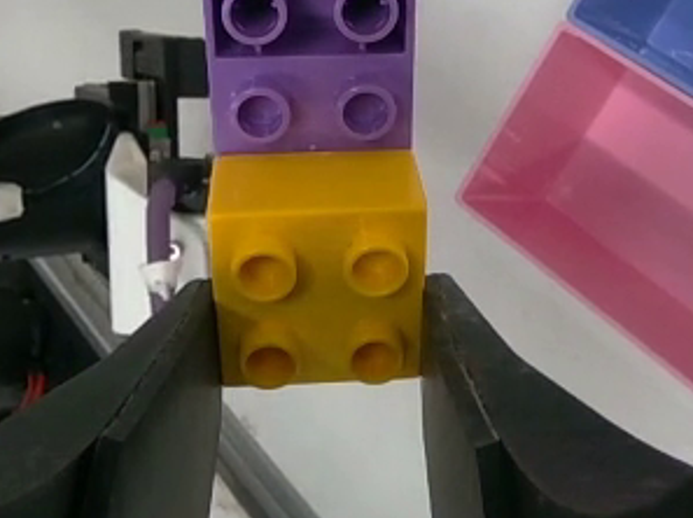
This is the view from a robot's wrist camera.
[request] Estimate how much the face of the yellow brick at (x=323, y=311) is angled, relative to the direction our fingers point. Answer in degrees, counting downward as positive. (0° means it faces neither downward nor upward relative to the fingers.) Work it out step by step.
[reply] Normal (right, down, forward): (0.07, 0.44, -0.90)
Fingers: (0.00, -0.82, 0.57)
Result: -29
